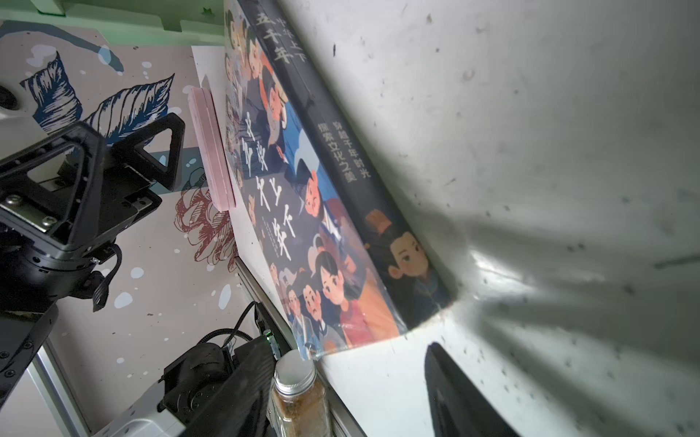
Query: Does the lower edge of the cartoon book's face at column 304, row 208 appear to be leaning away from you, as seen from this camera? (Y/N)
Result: Y
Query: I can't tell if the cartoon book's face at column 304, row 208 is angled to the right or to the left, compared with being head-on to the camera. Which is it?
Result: left
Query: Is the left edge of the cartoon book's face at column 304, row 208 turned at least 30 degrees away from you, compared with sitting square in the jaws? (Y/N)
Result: Y
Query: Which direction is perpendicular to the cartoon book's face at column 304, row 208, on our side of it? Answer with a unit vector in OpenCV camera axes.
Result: [-0.79, 0.27, -0.55]
